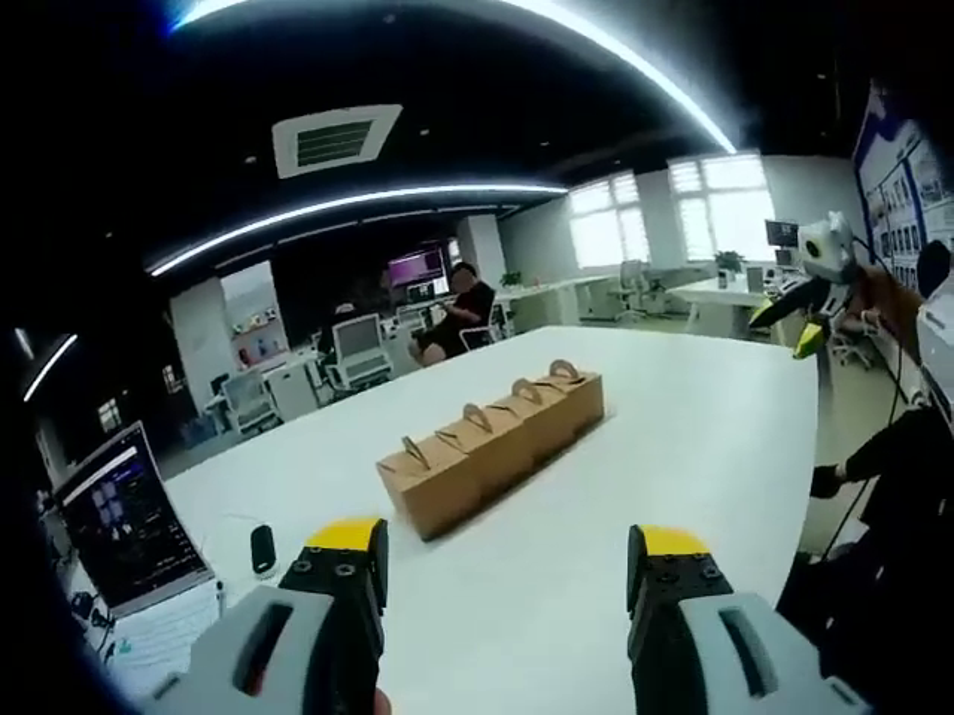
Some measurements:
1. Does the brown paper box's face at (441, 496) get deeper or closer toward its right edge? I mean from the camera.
Deeper
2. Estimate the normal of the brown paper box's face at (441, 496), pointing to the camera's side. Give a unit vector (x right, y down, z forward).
x=0.59, y=0.05, z=-0.81
